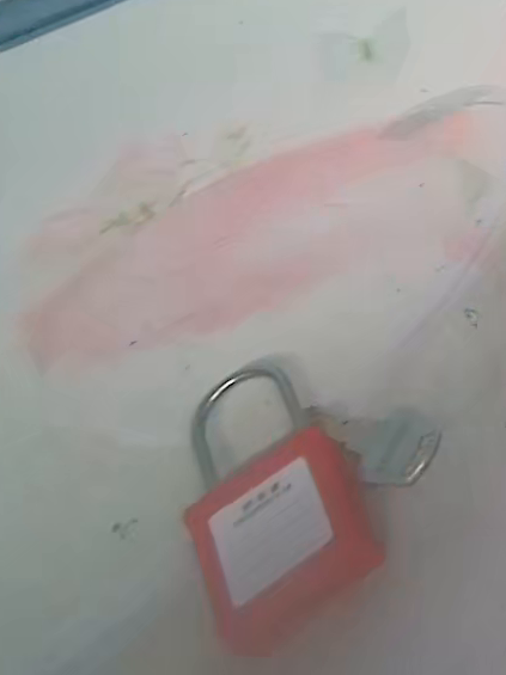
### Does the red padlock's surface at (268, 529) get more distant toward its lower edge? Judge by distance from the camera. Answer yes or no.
No.

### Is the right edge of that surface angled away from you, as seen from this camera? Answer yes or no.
No.

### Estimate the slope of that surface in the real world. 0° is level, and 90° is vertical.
1 degree.

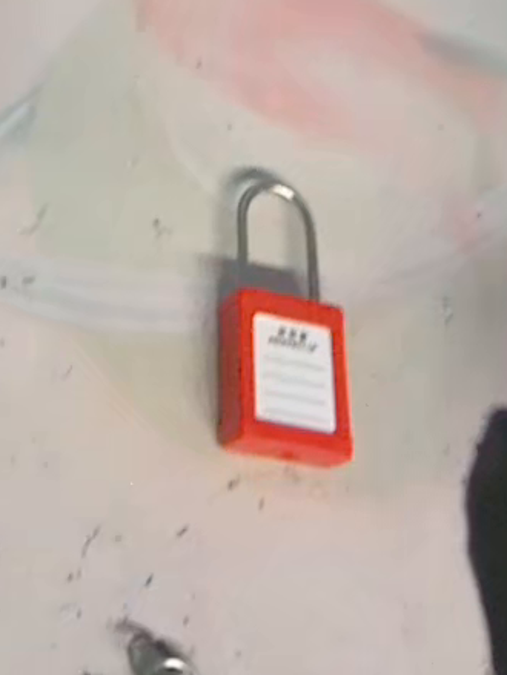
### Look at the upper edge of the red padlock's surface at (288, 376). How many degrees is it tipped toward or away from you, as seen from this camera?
Away by 13 degrees.

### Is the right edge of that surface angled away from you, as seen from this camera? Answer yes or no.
Yes.

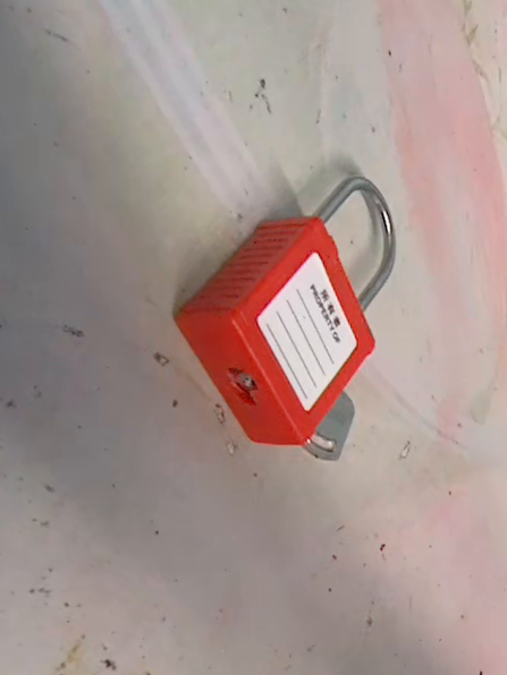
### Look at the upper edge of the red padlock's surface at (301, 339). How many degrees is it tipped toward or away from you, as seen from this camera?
Away by 3 degrees.

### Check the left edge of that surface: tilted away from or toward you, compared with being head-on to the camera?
Toward.

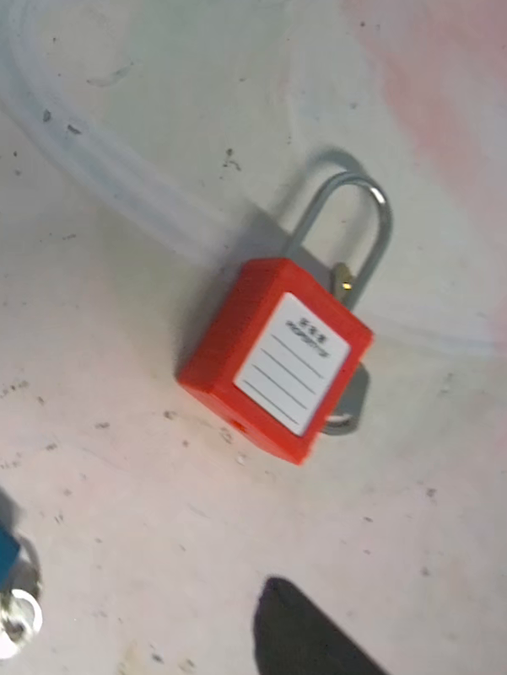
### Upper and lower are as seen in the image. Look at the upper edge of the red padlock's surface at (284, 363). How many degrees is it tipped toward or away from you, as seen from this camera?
Toward by 9 degrees.

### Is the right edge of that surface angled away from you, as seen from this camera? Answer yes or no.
Yes.

